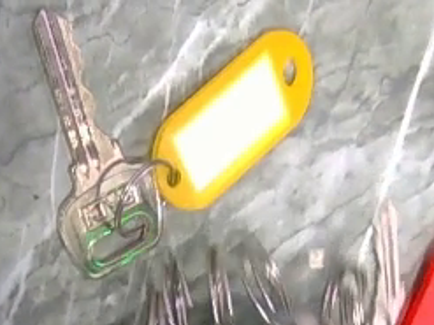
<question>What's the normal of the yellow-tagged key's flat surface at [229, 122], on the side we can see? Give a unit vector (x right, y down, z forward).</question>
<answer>(0.62, 0.06, -0.78)</answer>
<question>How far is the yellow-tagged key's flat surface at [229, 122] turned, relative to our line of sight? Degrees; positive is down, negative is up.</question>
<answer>2</answer>
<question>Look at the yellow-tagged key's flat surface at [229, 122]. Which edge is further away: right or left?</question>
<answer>right</answer>
